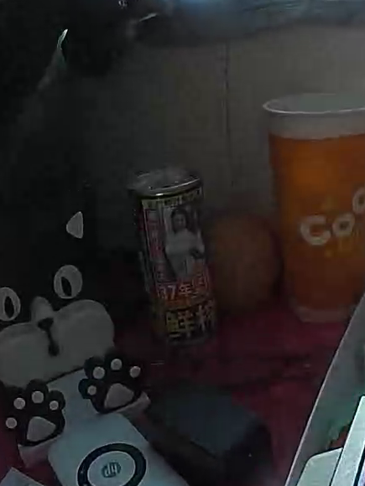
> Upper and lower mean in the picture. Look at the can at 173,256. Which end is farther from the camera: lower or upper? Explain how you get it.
Ends: lower 188,344; upper 163,168
Axis, upper to lower (right, down, forward): x=0.13, y=0.93, z=0.33
Result: The lower end.
